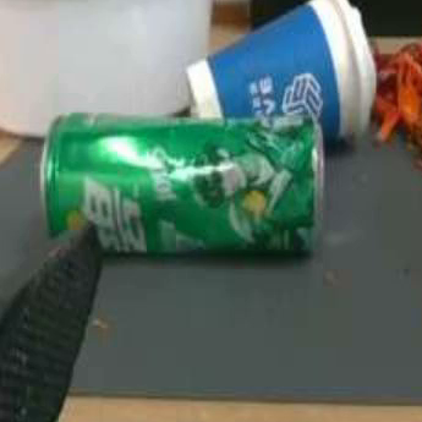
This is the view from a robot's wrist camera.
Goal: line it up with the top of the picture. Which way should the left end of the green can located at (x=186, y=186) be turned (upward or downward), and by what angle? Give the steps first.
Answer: Ends: left (x=40, y=180); right (x=322, y=193)
Result: Turn it 3 degrees down
